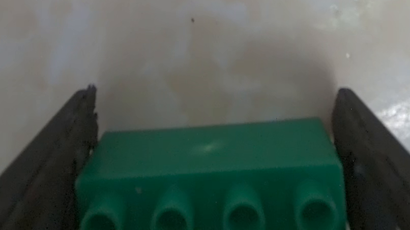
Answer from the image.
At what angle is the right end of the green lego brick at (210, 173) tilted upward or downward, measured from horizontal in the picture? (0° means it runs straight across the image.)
up by 2 degrees
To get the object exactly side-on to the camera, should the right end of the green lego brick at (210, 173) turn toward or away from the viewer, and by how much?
turn it away from the viewer by 4 degrees
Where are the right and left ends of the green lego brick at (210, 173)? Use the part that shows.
(341, 168) and (77, 178)
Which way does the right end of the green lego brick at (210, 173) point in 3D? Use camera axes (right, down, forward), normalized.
[1.00, -0.03, -0.07]
